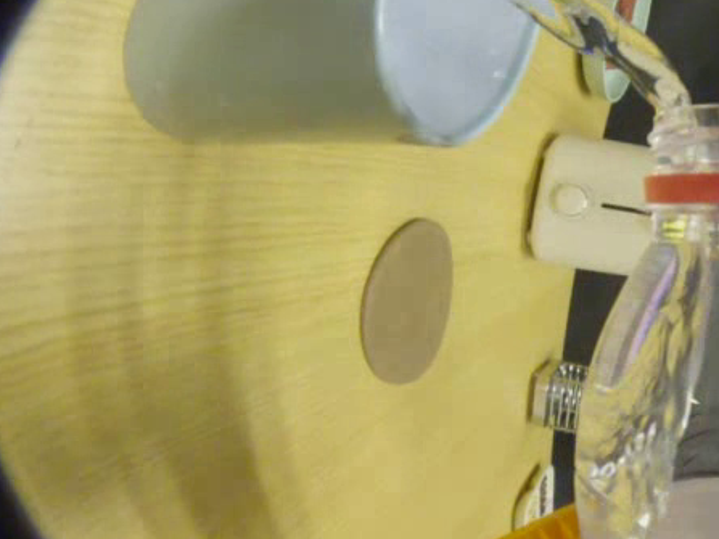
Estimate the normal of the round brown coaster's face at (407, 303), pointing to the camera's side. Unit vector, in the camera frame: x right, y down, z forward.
[0.80, 0.16, -0.58]
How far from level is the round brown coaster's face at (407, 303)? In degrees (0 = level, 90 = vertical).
0 deg.
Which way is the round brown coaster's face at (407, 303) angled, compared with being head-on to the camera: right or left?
Right.
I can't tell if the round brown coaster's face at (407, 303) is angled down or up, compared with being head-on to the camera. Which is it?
Down.
